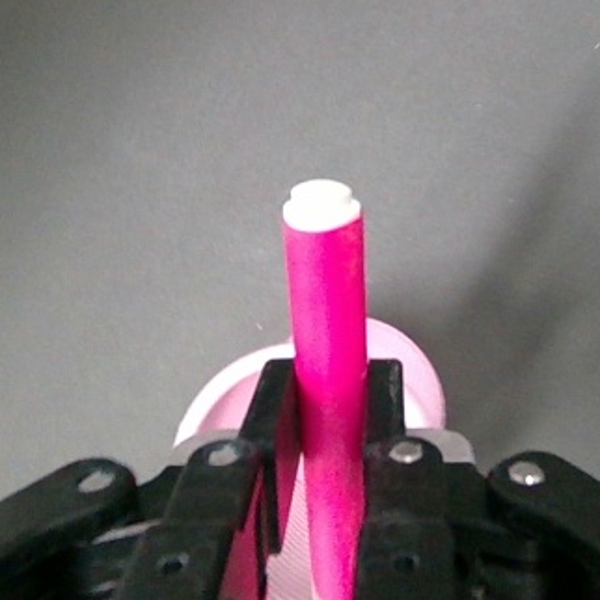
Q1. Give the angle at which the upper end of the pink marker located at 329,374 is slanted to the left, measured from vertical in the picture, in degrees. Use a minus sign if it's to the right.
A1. 2

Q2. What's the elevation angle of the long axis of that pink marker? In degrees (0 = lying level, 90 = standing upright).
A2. 20°

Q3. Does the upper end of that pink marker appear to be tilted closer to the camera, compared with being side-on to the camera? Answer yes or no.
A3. Yes

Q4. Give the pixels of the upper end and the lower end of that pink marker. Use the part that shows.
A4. 323,179 and 337,599

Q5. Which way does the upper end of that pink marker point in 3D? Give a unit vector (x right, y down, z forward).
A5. (-0.05, -0.90, -0.43)

